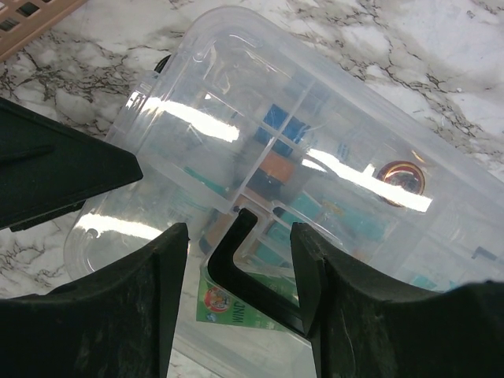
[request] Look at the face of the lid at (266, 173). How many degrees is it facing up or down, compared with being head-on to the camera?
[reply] down by 6 deg
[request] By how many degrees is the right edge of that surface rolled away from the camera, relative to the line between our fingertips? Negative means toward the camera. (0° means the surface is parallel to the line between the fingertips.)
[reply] -2
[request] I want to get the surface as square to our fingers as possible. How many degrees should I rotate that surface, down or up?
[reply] turn it down by 41 deg
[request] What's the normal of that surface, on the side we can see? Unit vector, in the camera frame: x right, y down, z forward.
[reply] x=-0.02, y=0.16, z=-0.99
